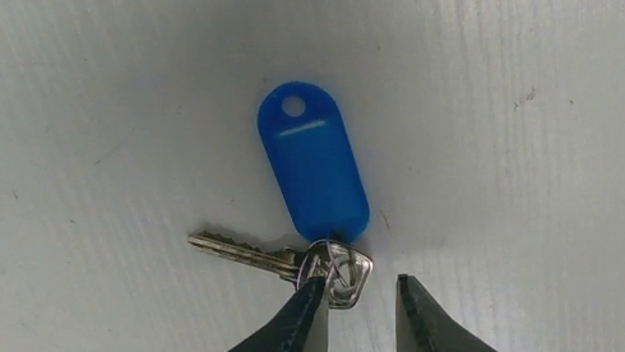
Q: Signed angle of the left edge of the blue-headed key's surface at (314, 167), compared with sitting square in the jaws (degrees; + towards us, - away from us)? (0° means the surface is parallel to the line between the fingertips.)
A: 2
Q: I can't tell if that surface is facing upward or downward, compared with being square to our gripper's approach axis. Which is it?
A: up
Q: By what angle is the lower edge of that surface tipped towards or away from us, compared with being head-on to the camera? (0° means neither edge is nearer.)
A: away by 20 deg
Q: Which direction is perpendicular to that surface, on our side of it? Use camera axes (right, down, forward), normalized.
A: (-0.06, 0.36, -0.93)
